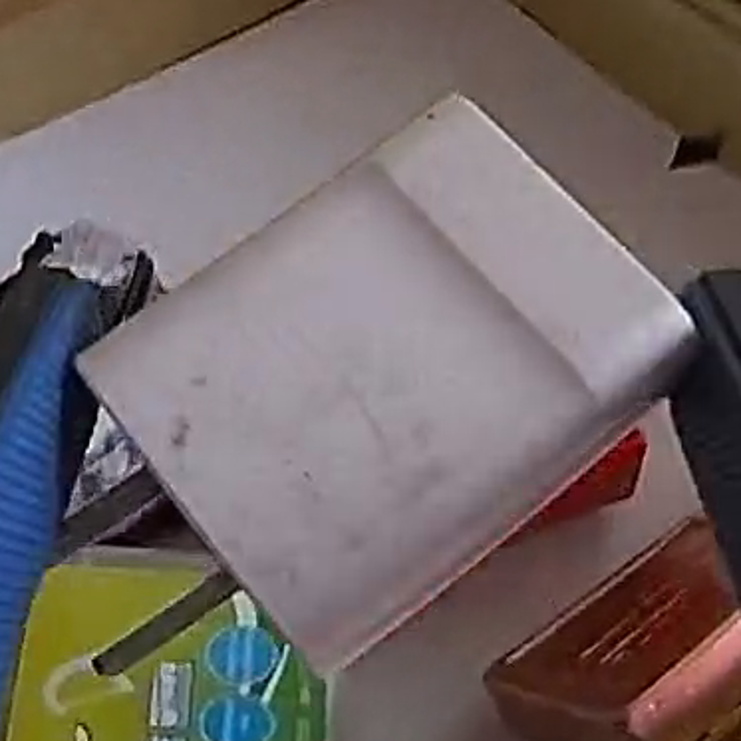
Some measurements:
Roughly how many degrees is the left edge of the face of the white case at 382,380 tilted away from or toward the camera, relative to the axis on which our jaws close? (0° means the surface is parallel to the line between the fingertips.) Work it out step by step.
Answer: Normal (right, down, forward): [-0.06, -0.25, -0.97]
Line between the fingertips: [1.00, 0.00, 0.00]
Result: 3 deg away from the camera
